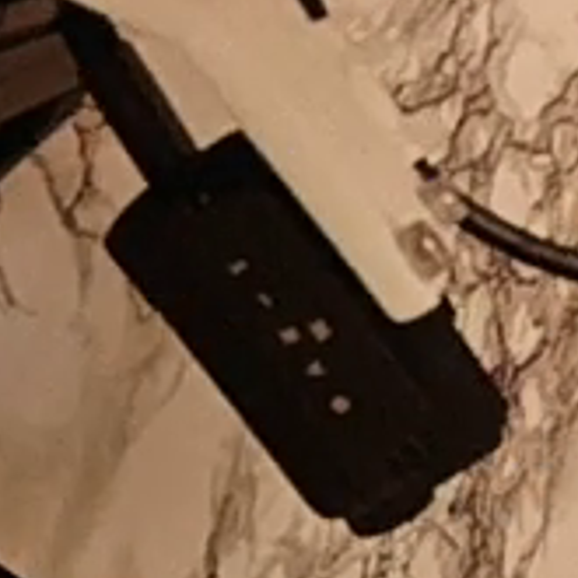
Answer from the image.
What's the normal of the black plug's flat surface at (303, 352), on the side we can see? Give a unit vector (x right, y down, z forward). x=-0.19, y=0.32, z=-0.93
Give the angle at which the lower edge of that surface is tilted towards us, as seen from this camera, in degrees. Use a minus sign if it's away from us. -22
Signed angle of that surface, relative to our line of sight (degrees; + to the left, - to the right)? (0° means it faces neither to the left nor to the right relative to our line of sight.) 11
